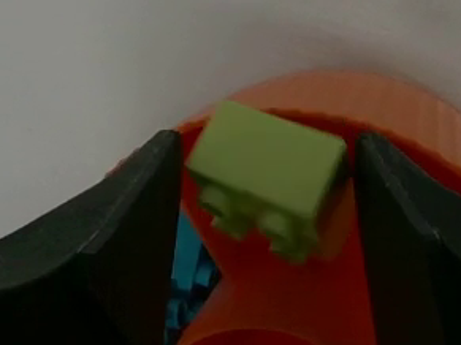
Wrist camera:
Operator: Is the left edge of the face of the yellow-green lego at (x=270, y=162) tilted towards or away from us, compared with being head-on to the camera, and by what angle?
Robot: 10° away
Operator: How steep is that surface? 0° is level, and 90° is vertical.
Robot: 37°
